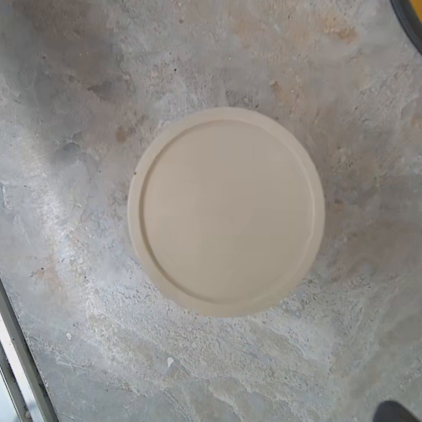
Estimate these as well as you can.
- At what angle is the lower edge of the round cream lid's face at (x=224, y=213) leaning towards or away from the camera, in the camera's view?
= 0°
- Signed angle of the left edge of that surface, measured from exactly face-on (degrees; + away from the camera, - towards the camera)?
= -3
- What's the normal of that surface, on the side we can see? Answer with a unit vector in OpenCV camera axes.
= (0.01, 0.00, -1.00)
